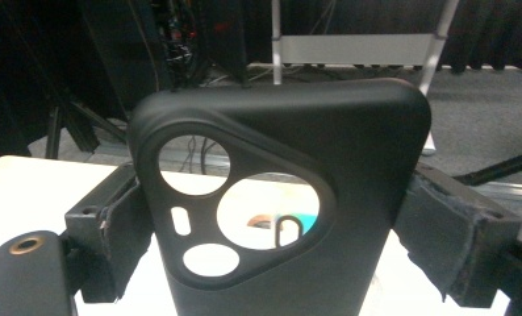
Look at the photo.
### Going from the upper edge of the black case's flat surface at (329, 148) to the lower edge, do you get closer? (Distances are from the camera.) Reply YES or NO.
NO

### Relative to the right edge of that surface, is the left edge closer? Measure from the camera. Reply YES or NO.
YES

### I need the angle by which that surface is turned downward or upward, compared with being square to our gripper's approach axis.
7° down.

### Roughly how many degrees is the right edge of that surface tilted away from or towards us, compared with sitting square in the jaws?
2° away.

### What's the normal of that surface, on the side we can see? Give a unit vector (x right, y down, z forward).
(0.09, 0.42, -0.90)

